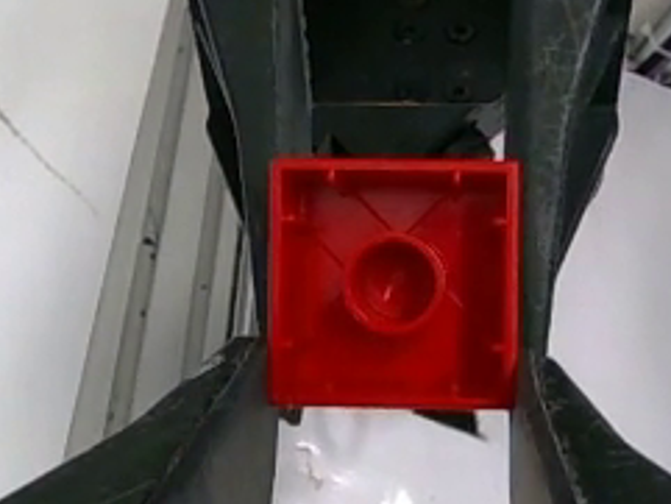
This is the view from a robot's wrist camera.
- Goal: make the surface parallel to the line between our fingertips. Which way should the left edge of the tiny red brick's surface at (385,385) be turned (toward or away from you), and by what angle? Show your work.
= Normal (right, down, forward): x=-0.09, y=-0.04, z=-0.99
Line between the fingertips: x=1.00, y=0.01, z=-0.09
Result: 0°.
